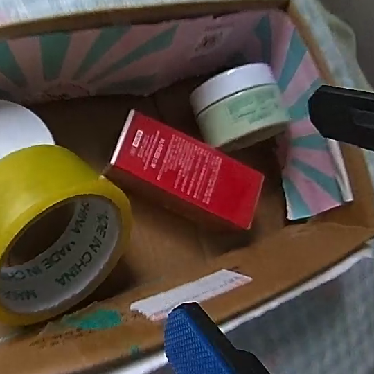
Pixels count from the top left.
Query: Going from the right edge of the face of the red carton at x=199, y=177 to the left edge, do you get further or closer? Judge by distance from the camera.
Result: closer
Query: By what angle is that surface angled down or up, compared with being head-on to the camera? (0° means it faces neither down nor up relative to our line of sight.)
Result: 12° up
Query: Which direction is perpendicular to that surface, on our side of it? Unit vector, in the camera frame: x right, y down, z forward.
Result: x=0.38, y=-0.17, z=-0.91
